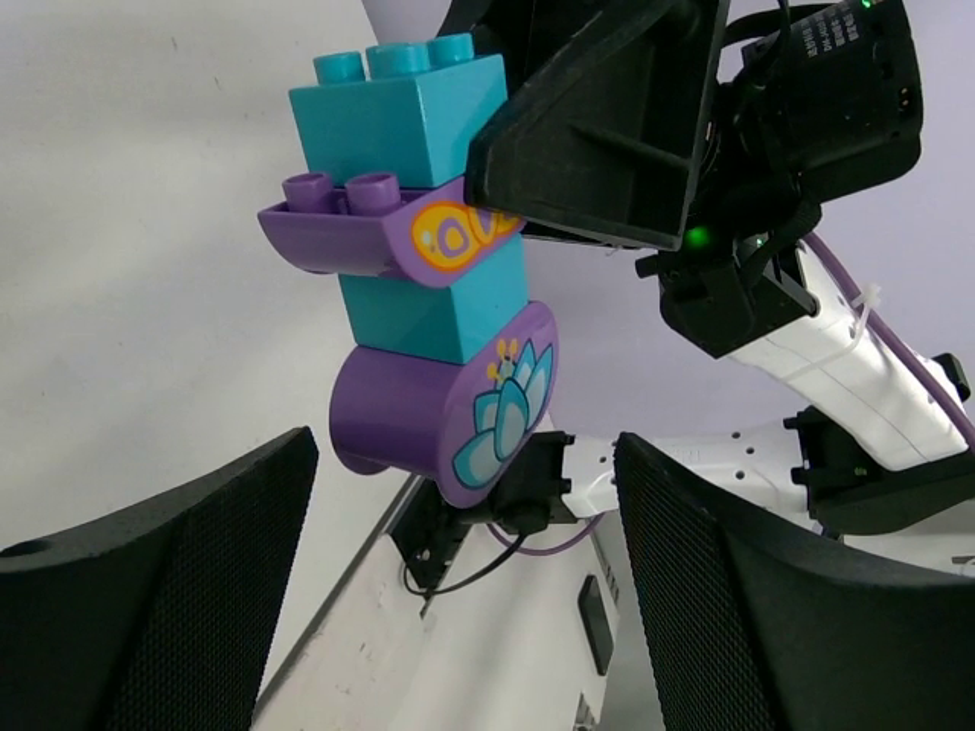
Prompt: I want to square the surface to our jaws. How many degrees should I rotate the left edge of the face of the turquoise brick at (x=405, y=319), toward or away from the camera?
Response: turn it 26° toward the camera

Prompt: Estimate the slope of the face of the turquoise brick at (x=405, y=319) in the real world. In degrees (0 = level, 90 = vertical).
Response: 82°

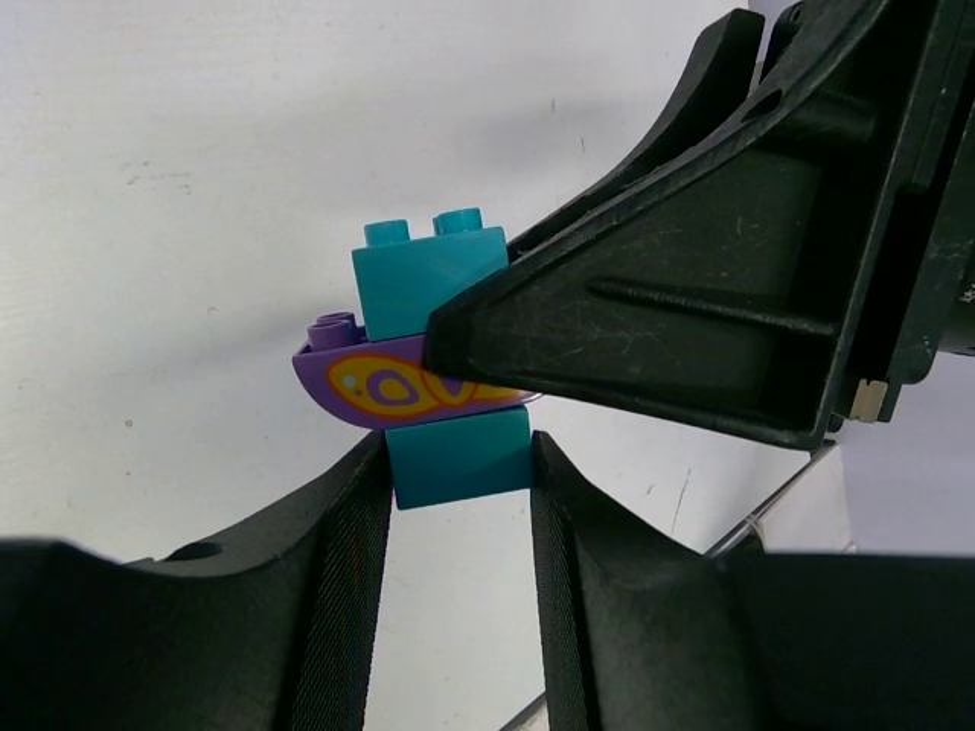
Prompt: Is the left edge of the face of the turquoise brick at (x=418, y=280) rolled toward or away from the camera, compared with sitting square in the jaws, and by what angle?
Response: 7° toward

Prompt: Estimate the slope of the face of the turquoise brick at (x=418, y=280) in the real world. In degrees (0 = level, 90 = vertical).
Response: 31°

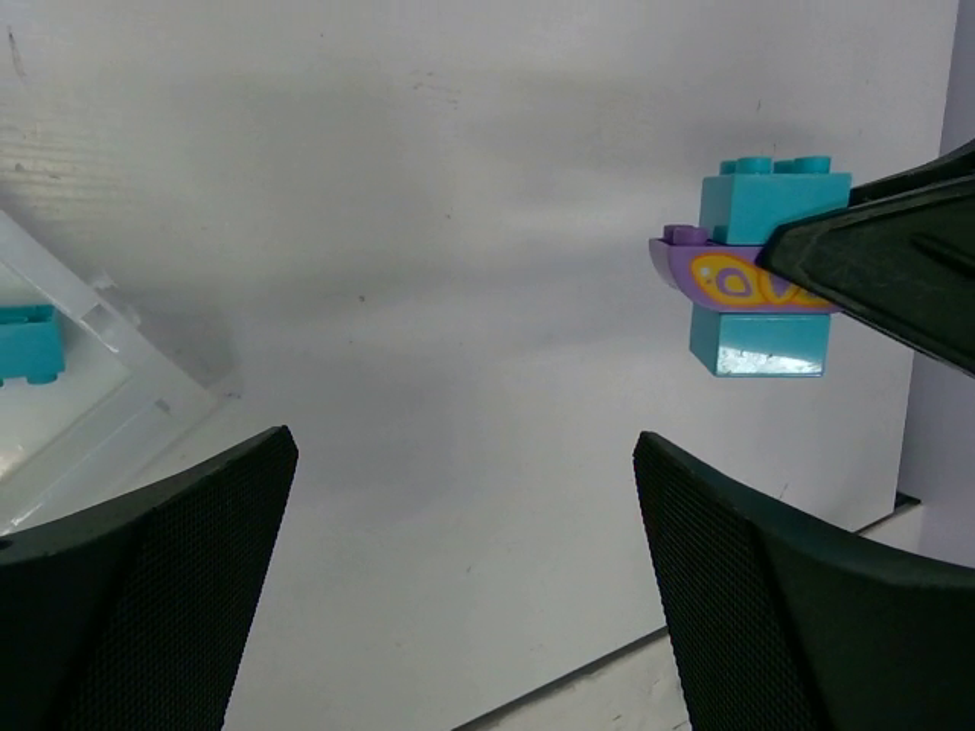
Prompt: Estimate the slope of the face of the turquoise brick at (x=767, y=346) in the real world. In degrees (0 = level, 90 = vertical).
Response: 31°

